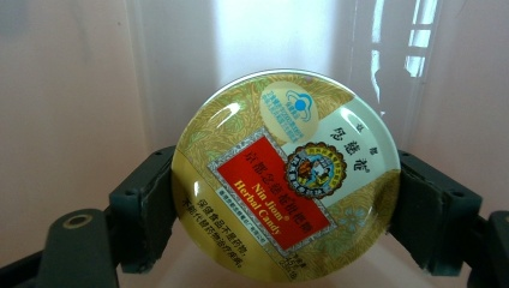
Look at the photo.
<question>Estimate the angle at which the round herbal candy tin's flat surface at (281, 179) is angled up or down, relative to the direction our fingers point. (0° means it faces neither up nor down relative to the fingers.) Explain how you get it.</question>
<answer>Normal (right, down, forward): x=-0.04, y=0.21, z=-0.98
Fingers: x=-0.01, y=-0.30, z=0.96
Result: 5 degrees up</answer>
